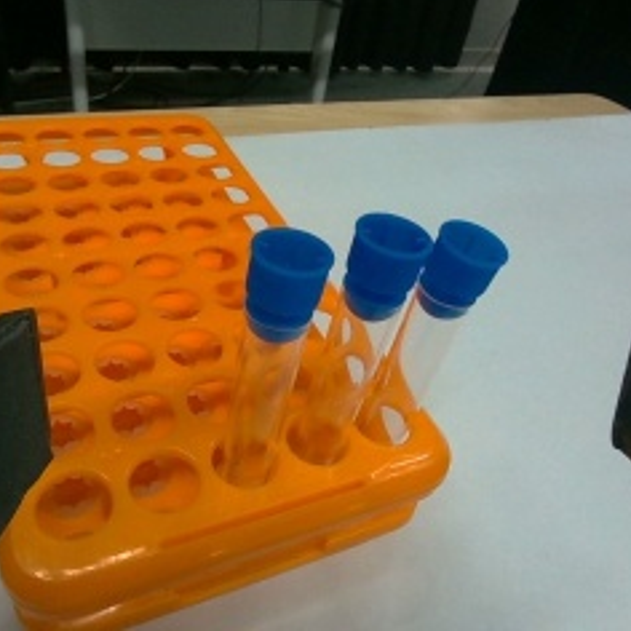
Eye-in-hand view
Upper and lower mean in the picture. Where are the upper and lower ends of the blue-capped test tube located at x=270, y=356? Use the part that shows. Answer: x=298, y=230 and x=240, y=486
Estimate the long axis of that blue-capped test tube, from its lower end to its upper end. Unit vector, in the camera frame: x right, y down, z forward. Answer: [0.20, -0.71, -0.67]
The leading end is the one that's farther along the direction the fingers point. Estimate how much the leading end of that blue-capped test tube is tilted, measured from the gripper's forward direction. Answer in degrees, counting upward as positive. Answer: -64
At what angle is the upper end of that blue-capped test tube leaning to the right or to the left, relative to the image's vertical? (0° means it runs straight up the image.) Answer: 13° to the right
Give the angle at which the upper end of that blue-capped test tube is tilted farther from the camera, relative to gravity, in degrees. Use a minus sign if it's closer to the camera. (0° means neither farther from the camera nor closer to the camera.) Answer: -2
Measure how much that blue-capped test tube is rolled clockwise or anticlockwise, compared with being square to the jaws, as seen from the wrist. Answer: 10° clockwise
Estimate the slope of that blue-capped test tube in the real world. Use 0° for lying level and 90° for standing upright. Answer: 87°
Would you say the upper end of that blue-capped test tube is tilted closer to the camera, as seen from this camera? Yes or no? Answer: yes
